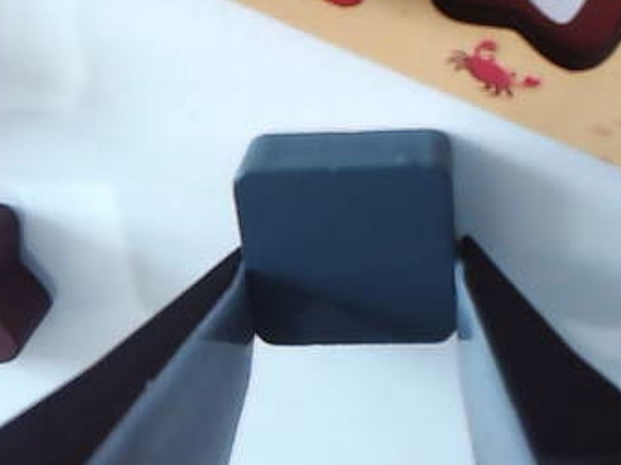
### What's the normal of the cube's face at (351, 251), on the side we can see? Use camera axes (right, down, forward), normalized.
[-0.14, 0.53, -0.84]

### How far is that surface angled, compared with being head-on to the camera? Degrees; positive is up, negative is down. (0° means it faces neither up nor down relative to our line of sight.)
-33

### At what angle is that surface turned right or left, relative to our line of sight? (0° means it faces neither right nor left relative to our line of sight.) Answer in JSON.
{"direction": "left", "degrees": 6}

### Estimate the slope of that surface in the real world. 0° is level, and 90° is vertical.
4 degrees

